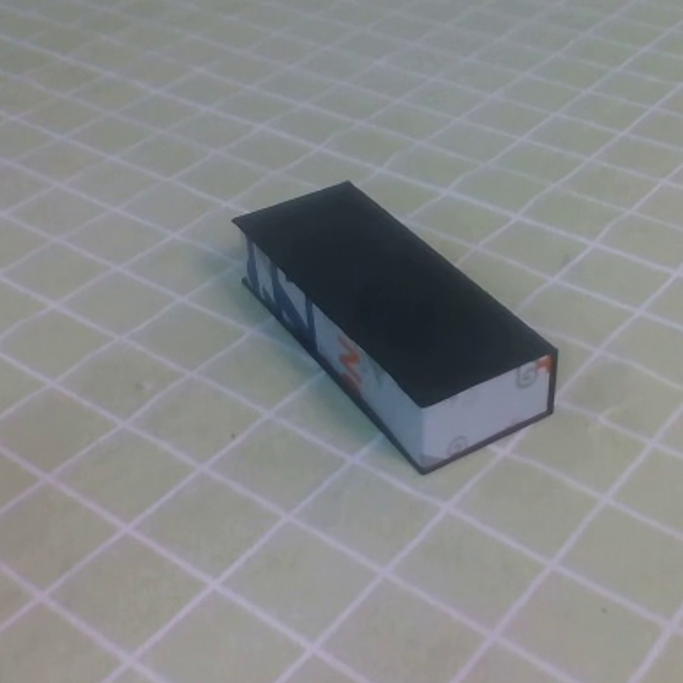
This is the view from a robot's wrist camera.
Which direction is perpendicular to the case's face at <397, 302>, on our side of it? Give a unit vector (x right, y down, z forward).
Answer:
x=-0.06, y=-0.79, z=-0.61
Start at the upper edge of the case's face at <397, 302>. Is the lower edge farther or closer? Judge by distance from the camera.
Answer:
Closer.
